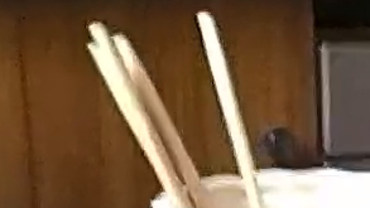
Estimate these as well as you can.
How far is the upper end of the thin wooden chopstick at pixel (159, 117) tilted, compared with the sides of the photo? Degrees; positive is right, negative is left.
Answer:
-27
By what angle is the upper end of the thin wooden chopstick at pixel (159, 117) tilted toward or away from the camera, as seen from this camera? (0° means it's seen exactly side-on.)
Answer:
0 degrees
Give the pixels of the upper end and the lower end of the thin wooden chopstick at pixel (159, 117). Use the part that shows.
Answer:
(117, 33) and (202, 201)
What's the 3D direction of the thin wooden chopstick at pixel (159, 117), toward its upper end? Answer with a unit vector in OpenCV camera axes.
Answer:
[-0.45, -0.89, 0.00]
